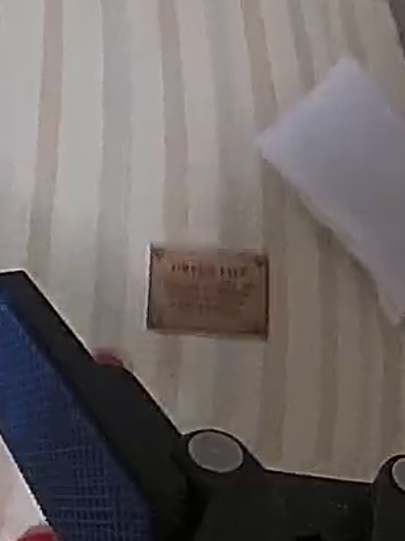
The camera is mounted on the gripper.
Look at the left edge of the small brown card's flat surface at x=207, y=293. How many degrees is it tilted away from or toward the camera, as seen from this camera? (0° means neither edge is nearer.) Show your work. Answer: Normal (right, down, forward): (0.33, -0.37, -0.87)
Result: toward by 21 degrees
